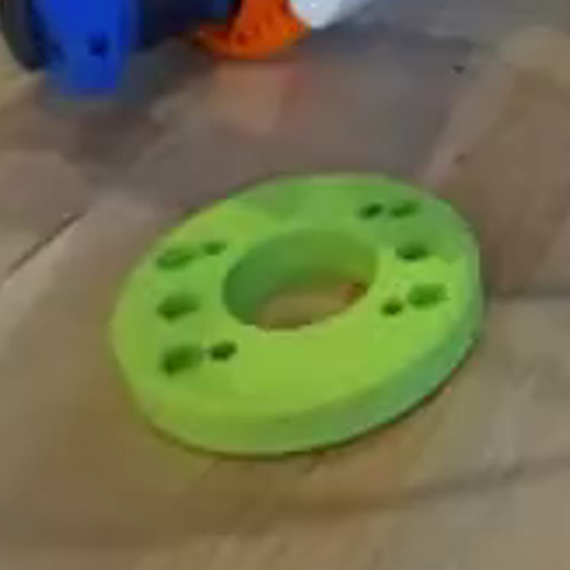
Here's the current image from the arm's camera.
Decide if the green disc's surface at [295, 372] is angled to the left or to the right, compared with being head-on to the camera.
Left.

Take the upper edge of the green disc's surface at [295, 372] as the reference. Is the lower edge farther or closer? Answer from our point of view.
Closer.

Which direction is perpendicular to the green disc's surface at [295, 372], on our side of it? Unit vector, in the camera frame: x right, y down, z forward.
x=-0.20, y=-0.71, z=-0.68

